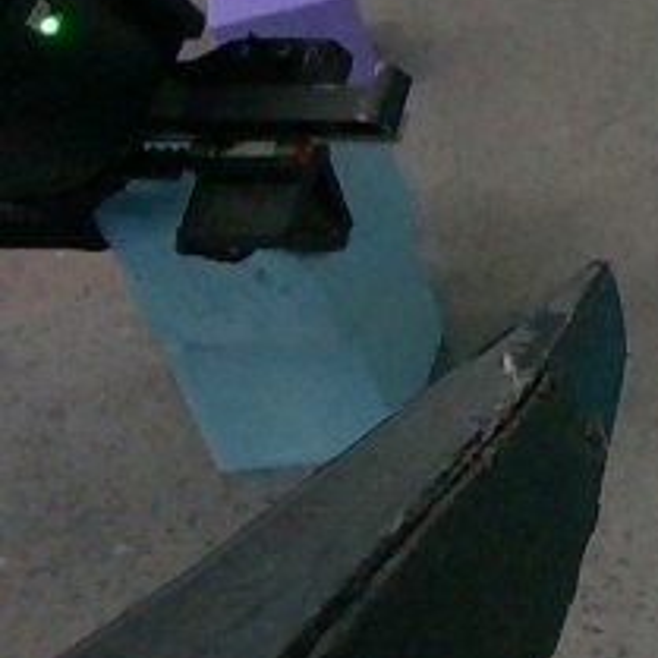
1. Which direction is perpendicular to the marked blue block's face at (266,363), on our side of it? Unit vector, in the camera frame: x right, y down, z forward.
[-0.24, 0.73, -0.65]
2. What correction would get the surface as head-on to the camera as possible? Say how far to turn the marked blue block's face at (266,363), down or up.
Turn it 50° up.
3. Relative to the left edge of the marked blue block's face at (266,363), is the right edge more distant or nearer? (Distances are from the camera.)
Nearer.
